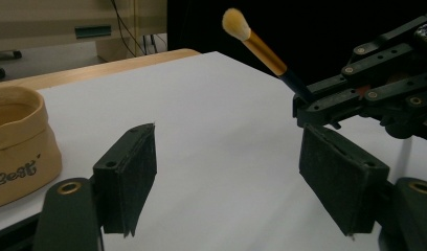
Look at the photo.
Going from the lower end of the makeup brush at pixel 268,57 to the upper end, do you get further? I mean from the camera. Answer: No.
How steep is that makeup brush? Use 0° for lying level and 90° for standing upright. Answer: 33°.
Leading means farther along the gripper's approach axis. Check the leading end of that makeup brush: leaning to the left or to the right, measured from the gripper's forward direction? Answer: Right.
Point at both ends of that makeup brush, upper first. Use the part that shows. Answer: 224,13 and 312,102
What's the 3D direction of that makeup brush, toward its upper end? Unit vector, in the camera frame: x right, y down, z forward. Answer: [-0.66, -0.31, -0.69]
